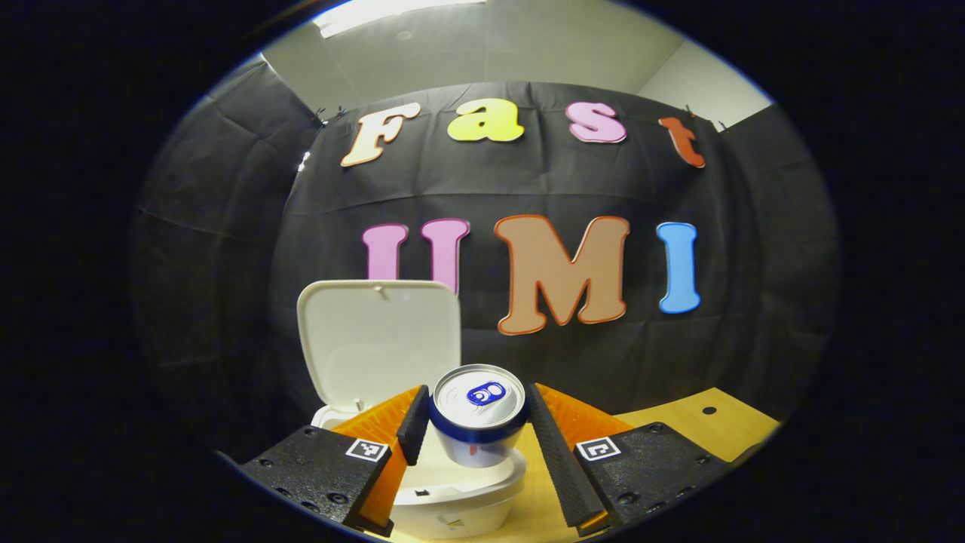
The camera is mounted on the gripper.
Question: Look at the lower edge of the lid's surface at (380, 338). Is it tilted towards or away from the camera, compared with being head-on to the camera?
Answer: away from the camera

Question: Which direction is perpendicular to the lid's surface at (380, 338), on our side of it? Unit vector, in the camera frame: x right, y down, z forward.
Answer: [0.50, 0.07, -0.87]

